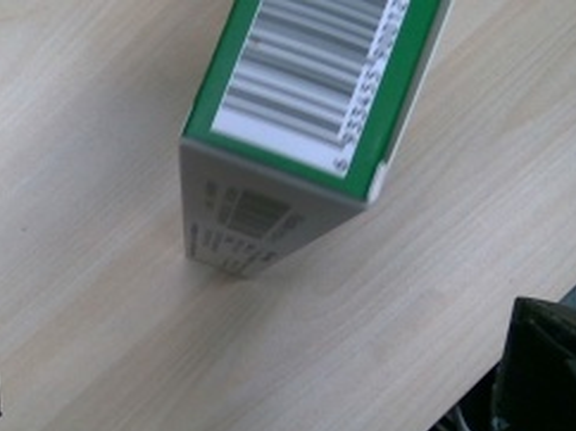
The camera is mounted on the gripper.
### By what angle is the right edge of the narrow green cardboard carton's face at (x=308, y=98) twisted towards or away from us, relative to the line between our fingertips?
1 deg towards us

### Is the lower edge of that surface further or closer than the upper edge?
closer

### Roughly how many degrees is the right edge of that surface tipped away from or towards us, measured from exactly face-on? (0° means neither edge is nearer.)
11 deg away from us

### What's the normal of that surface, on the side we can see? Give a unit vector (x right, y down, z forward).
(0.15, -0.18, -0.97)

